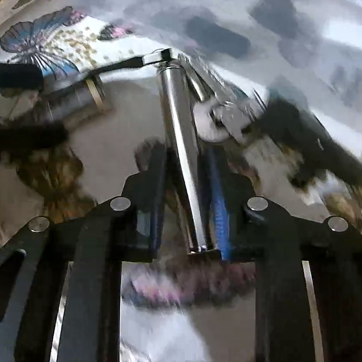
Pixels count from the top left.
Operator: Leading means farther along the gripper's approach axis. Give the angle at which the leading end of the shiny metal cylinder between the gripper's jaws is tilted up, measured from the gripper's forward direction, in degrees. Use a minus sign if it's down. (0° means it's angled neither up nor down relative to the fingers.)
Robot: 41
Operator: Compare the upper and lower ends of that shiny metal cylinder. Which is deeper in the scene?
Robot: Upper
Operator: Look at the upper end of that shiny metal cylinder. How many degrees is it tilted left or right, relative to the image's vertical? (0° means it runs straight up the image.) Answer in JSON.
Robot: {"direction": "left", "degrees": 8}
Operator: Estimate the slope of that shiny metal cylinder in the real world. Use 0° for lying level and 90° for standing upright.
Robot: 0°
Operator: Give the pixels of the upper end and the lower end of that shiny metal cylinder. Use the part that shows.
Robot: column 173, row 60 and column 199, row 253
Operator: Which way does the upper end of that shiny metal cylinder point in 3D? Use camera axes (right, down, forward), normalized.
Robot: [-0.12, -0.96, 0.26]
